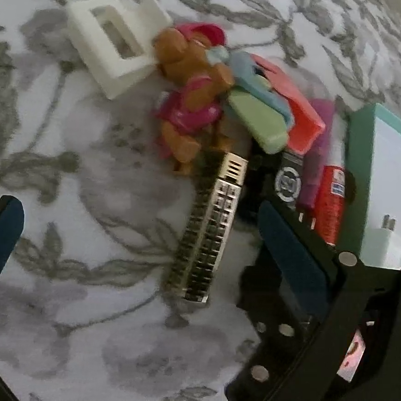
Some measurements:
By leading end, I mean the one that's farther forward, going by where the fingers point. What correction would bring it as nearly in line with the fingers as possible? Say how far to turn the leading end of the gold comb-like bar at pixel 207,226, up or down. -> turn it down by 51°
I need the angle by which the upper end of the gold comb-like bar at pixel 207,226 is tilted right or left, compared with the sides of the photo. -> right by 16°
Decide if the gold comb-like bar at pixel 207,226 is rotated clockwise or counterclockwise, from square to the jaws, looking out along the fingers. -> clockwise
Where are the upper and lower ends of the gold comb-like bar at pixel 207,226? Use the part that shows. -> 226,152 and 184,299
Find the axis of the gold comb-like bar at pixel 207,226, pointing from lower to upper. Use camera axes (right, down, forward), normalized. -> x=0.25, y=-0.95, z=0.17
